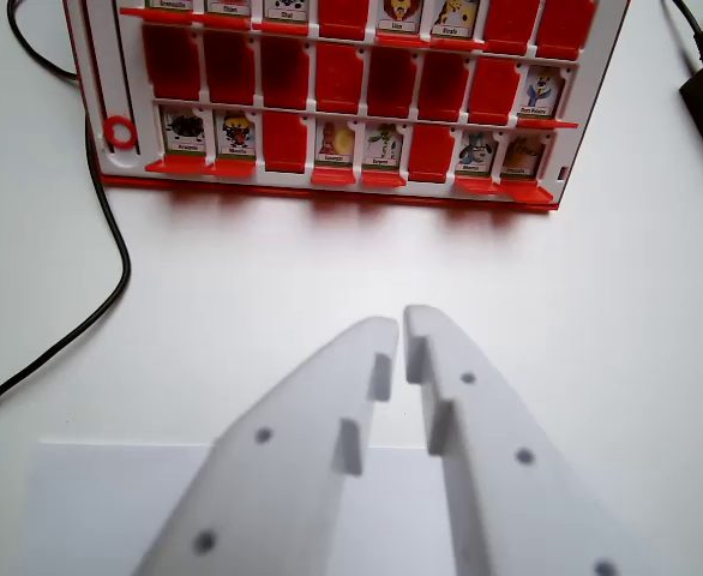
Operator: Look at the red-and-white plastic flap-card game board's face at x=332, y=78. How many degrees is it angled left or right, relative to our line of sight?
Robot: 0 deg
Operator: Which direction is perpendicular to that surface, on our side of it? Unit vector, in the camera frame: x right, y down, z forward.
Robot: [0.04, 0.54, -0.84]
